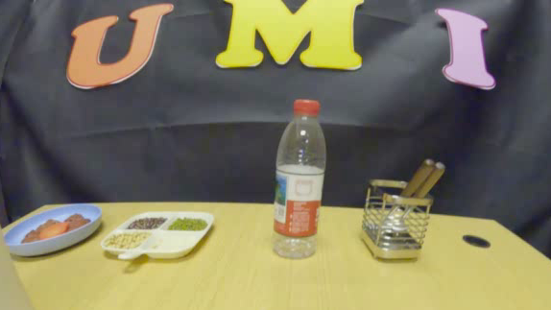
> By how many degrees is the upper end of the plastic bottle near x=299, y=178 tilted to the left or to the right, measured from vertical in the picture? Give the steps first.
Ends: upper x=308, y=99; lower x=292, y=258
Result: 5° to the right
